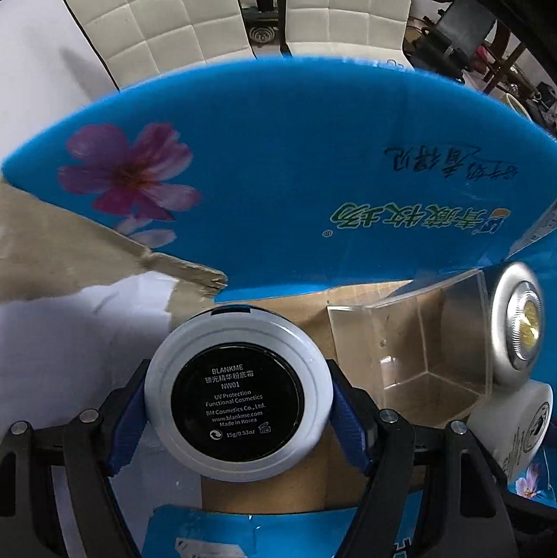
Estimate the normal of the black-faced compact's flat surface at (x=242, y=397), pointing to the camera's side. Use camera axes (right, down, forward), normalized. x=0.11, y=-0.16, z=-0.98
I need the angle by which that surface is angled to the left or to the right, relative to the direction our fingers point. 3° to the left
